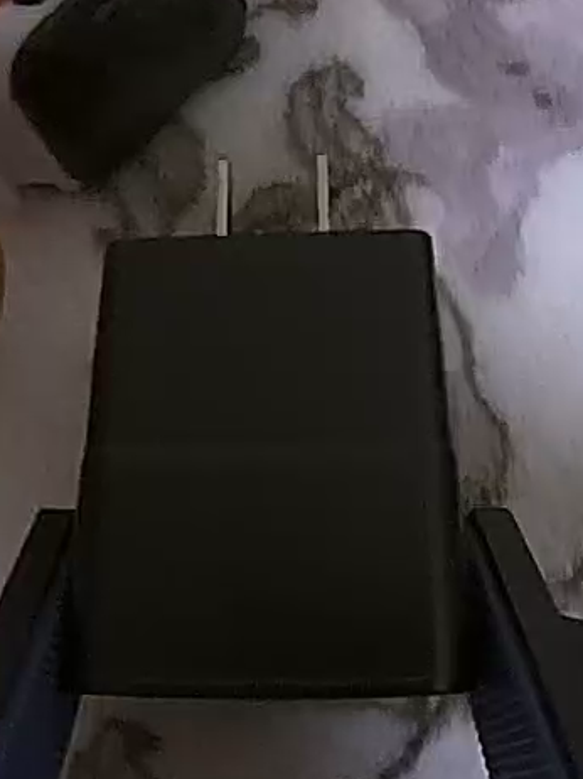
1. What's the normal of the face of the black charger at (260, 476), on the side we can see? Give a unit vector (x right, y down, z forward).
x=-0.06, y=-0.35, z=-0.94
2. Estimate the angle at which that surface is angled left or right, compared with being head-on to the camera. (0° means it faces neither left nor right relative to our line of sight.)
left by 5°
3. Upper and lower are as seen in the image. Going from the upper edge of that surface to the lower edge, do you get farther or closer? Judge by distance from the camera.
closer
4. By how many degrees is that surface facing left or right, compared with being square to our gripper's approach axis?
left by 7°
